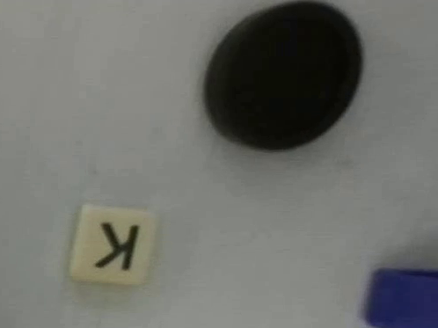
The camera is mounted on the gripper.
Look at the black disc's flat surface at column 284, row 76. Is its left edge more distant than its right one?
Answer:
No.
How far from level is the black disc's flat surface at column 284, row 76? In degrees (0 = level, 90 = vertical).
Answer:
2 degrees.
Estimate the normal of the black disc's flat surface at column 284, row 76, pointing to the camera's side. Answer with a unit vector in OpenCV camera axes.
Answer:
(0.40, 0.13, -0.91)
